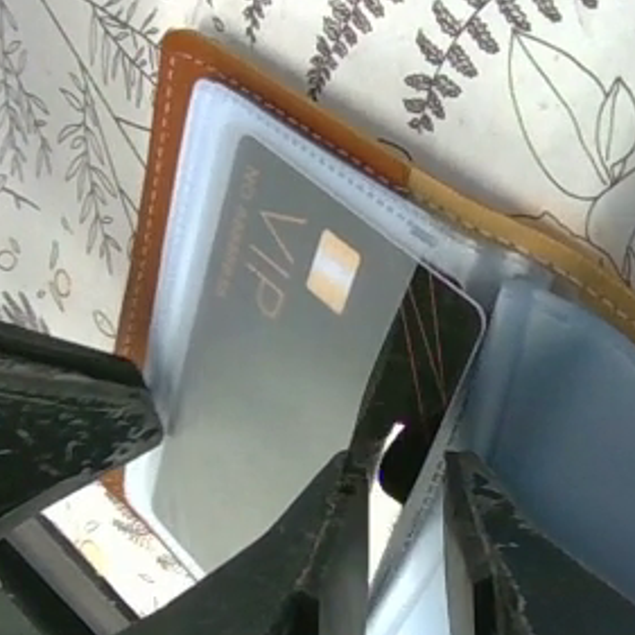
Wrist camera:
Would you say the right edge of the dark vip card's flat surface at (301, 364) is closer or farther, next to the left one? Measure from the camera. closer
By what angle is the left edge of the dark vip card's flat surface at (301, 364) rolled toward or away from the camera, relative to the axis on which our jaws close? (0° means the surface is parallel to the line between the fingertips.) 41 degrees away from the camera
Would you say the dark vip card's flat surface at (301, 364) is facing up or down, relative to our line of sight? down
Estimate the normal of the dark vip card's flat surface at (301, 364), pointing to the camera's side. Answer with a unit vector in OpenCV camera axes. [-0.73, 0.18, -0.66]
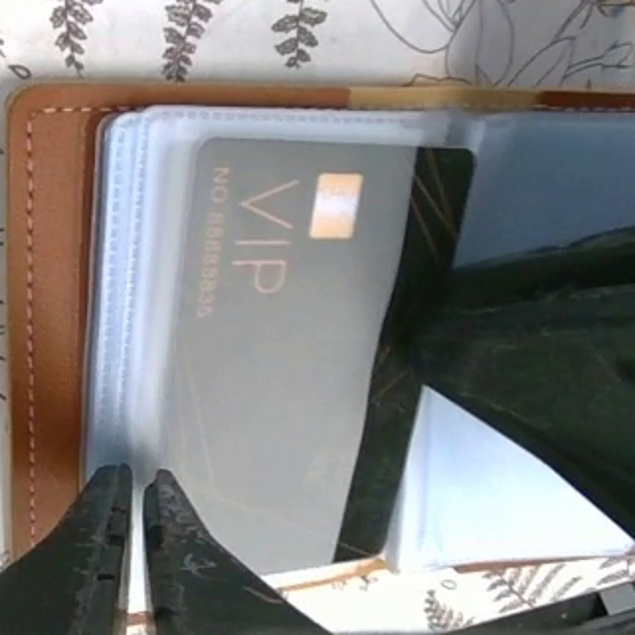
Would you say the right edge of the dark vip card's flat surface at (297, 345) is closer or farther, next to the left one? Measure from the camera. farther
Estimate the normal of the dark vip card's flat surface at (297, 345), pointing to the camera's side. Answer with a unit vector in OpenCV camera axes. [0.46, 0.34, -0.82]
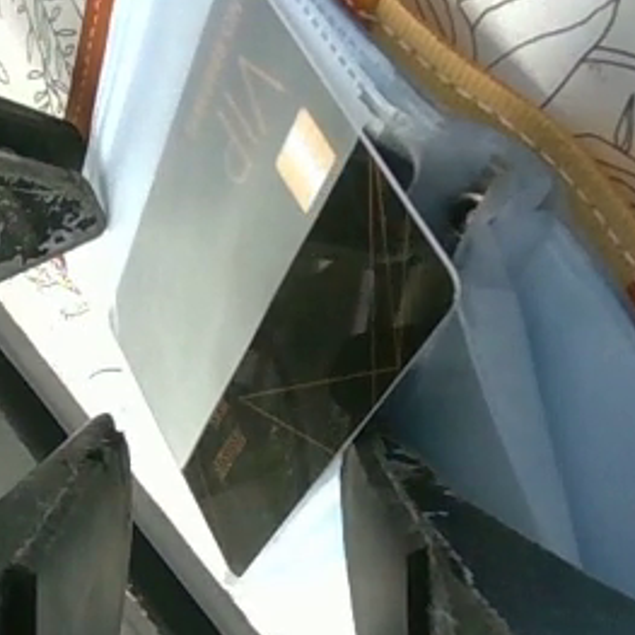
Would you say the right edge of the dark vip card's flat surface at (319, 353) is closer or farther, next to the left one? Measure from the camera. closer
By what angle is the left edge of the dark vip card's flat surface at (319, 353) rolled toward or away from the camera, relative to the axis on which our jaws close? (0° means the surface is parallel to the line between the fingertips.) 58 degrees away from the camera
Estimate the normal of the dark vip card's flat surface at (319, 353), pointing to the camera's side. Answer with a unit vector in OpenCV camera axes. [-0.81, 0.23, -0.53]
